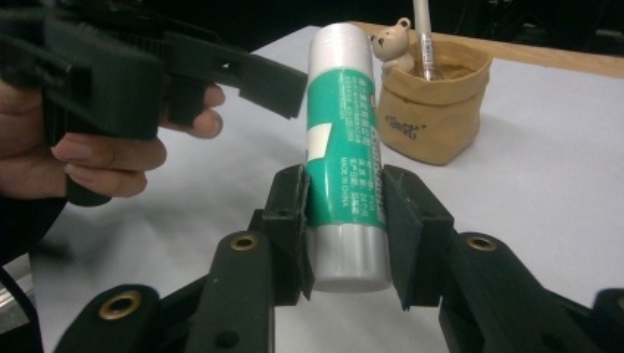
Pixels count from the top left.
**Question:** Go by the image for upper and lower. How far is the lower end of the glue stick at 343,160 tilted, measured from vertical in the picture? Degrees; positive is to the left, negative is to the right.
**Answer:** -1

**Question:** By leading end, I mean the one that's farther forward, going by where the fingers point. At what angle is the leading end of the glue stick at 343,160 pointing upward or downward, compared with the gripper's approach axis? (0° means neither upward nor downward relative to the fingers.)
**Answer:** 48° up

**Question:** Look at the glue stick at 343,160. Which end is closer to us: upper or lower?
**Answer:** lower

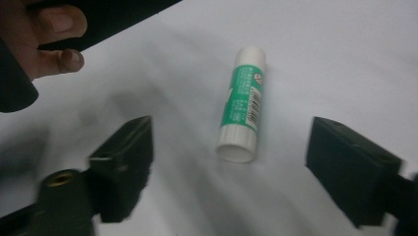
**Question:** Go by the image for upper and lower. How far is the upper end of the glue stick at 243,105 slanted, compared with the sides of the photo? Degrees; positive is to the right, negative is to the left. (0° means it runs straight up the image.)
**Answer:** 9

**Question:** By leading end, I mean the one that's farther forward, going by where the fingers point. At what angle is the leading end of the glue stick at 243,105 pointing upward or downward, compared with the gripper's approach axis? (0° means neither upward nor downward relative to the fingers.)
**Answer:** 38° up

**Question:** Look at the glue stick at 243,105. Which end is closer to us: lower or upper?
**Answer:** lower

